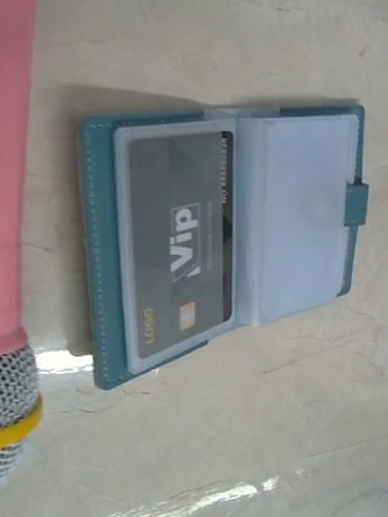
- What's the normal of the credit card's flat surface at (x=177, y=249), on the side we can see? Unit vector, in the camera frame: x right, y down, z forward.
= x=0.67, y=0.23, z=-0.70
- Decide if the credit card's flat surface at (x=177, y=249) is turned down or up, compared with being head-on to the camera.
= down
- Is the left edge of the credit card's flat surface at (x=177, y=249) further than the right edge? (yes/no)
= no
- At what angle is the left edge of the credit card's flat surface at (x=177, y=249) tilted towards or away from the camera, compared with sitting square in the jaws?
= 42 degrees towards
